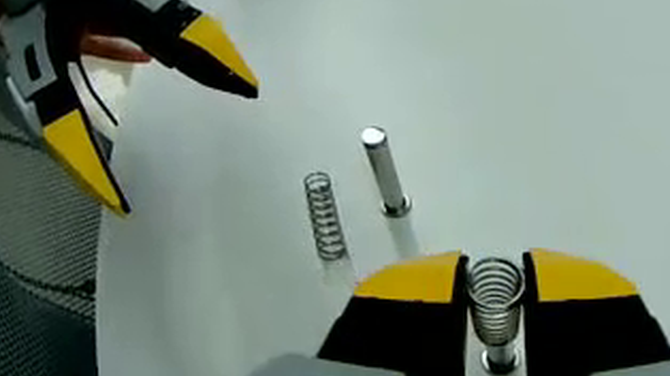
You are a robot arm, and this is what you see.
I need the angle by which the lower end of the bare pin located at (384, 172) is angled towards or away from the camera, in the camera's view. away by 50°
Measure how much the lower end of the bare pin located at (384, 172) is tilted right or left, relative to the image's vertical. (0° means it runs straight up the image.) right by 18°
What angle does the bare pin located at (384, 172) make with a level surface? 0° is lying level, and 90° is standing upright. 90°
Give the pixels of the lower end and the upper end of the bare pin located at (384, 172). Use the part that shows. (399, 217) and (370, 127)
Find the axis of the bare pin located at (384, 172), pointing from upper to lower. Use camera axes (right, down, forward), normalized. x=0.27, y=0.59, z=0.76
